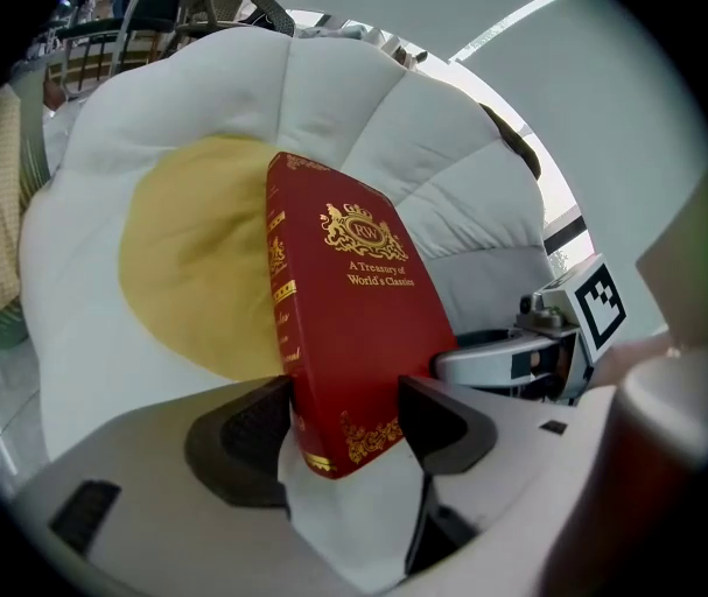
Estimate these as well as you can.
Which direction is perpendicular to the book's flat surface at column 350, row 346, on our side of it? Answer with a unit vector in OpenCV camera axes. x=0.56, y=-0.40, z=-0.72
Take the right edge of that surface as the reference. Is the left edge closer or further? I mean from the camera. Closer
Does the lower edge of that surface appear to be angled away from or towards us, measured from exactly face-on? Towards us
